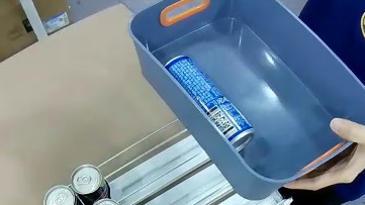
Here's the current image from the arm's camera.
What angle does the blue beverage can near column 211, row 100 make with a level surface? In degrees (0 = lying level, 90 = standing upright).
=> 0 degrees
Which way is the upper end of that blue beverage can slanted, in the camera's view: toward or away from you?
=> Away from me
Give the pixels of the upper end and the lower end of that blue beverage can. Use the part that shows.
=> column 172, row 58 and column 249, row 143
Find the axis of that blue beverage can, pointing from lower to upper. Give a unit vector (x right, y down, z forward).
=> x=-0.58, y=-0.67, z=0.46
